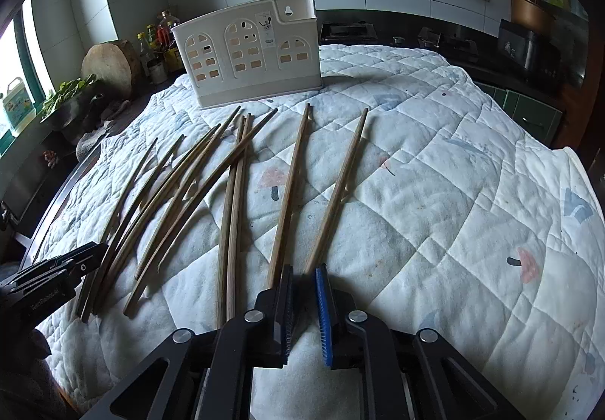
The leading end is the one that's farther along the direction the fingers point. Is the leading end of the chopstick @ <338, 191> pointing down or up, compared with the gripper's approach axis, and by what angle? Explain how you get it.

Ends: upper <365, 107>; lower <308, 275>
Axis, lower to upper (right, down, forward): (0.34, -0.75, 0.57)
Fingers: (-0.01, -0.24, 0.97)
Result: 39 deg up.

